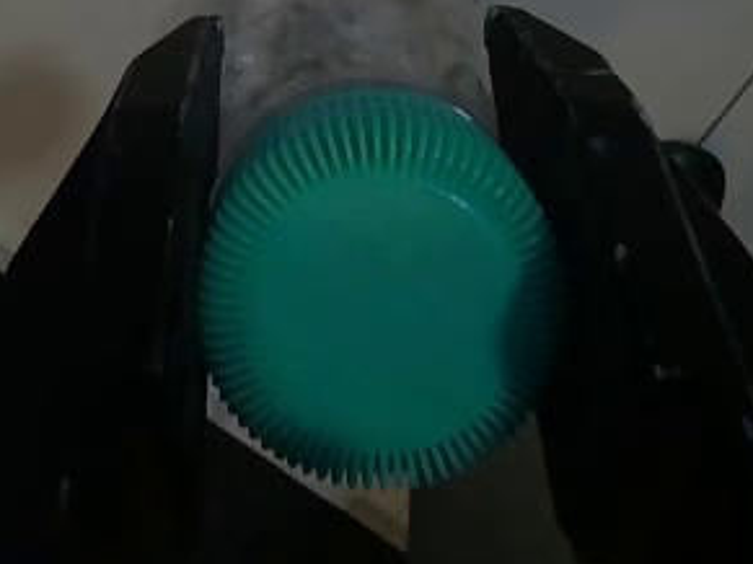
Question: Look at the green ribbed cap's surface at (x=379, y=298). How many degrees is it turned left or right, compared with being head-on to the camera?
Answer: 4 degrees right.

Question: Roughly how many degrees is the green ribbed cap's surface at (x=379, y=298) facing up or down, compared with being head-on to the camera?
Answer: 15 degrees down.

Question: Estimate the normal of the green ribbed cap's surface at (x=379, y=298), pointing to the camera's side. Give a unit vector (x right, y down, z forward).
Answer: x=0.07, y=0.25, z=-0.97

